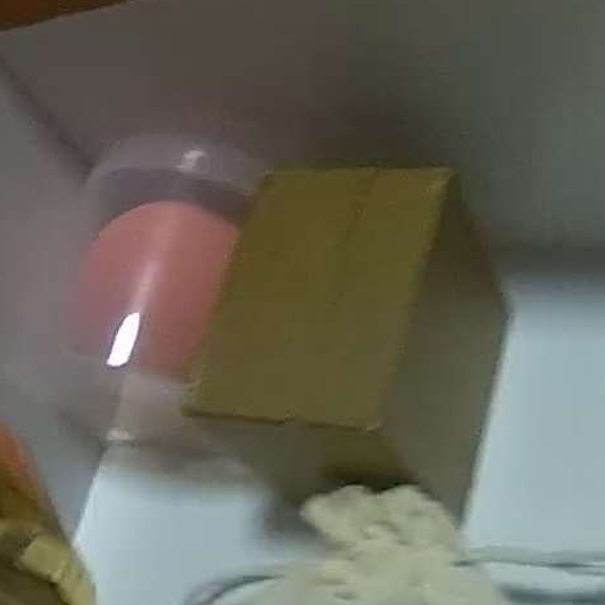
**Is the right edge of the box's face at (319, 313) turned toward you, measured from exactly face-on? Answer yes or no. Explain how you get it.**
Normal (right, down, forward): [-0.36, -0.51, -0.78]
Result: Yes.

